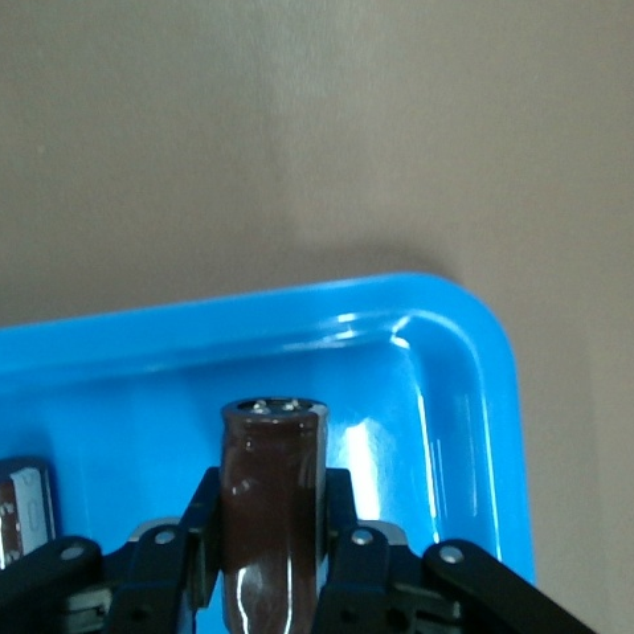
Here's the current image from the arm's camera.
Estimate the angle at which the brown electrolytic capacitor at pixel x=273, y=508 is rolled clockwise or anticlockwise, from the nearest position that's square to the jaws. clockwise by 3°
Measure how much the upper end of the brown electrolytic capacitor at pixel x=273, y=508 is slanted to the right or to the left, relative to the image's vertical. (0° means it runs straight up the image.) right by 2°
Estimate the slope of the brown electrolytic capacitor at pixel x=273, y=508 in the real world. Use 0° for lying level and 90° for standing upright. 6°
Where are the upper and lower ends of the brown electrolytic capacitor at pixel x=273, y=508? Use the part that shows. x=276, y=398 and x=269, y=633
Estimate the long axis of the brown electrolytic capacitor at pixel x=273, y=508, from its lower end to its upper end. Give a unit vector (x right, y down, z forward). x=0.03, y=-1.00, z=0.03
